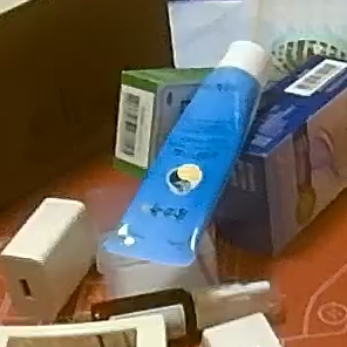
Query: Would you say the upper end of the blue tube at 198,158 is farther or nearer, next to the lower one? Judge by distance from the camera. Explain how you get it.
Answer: Ends: upper 256,44; lower 140,274
Axis, lower to upper (right, down, forward): x=0.40, y=-0.80, z=0.44
Result: farther
